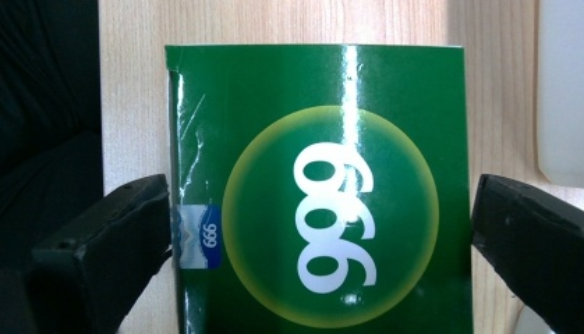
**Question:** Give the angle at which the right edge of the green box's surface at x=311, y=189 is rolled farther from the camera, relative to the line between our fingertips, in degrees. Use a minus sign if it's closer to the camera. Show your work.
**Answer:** Normal (right, down, forward): (0.07, 0.00, -1.00)
Line between the fingertips: (1.00, 0.01, 0.00)
Result: 4

